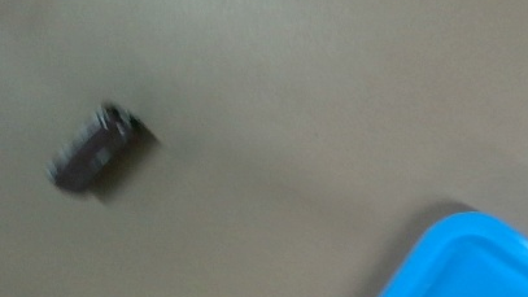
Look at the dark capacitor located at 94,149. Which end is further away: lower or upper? lower
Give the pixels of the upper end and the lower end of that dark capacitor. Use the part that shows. 128,113 and 58,187
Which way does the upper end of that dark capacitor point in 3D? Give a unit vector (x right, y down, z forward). [0.67, -0.73, -0.13]
